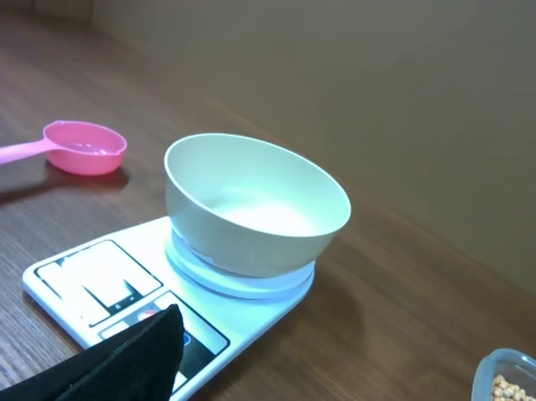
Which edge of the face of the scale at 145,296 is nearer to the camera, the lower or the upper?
The lower edge.
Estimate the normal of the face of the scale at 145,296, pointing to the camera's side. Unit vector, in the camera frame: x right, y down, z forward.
x=0.23, y=-0.79, z=-0.57
